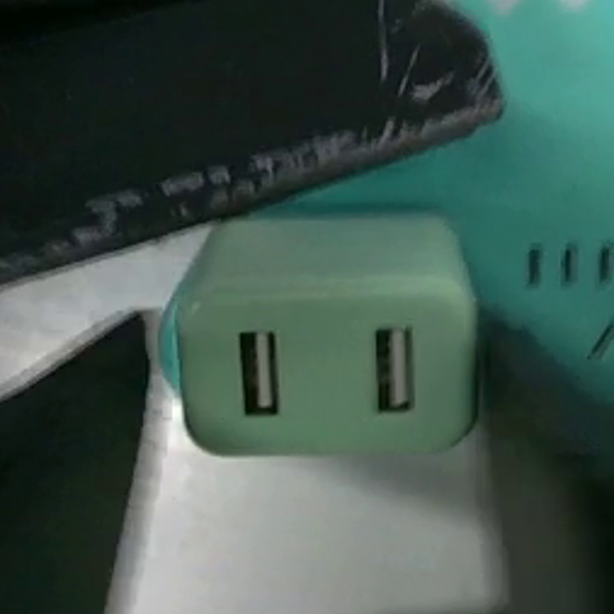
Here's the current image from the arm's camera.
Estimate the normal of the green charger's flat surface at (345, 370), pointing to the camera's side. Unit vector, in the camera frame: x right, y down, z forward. (0.00, 0.26, -0.97)
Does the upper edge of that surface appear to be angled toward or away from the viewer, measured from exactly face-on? toward
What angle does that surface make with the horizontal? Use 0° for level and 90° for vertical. 8°
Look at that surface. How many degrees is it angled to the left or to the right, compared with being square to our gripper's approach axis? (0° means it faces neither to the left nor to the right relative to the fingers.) right by 4°
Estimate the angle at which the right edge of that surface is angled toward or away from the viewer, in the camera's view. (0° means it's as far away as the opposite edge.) away by 2°
